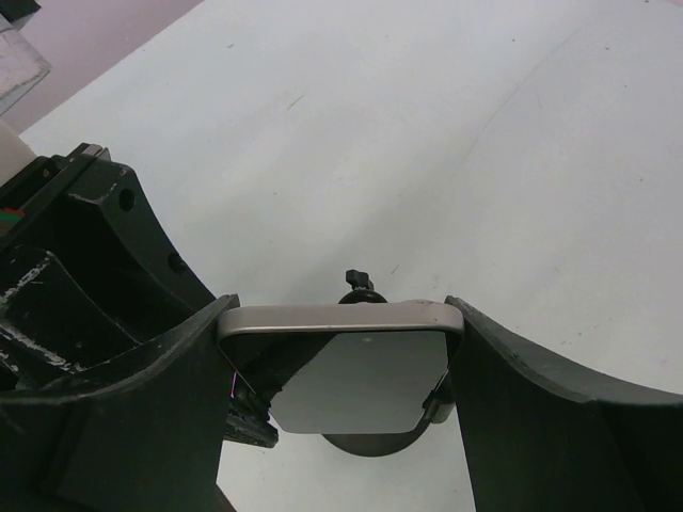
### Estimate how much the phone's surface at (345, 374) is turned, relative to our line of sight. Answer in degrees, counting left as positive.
-3

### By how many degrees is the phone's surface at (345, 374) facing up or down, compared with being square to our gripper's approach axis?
down by 2°

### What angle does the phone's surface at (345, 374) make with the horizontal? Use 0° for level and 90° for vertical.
76°

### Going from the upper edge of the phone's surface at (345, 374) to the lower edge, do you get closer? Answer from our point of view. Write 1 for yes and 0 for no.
0

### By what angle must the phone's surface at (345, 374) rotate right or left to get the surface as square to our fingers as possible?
turn it left by 1°

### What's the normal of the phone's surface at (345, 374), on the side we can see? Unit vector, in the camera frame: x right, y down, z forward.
(0.01, 0.80, -0.60)

